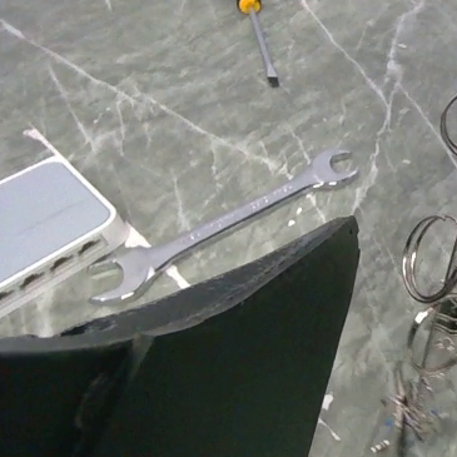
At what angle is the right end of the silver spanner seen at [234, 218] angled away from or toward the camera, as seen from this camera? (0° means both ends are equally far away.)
away by 8 deg
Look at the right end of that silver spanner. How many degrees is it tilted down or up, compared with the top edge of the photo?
up by 27 deg
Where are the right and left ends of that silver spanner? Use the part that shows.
[352, 157] and [86, 294]
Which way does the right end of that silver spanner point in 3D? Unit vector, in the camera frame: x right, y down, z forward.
(0.86, -0.49, 0.12)
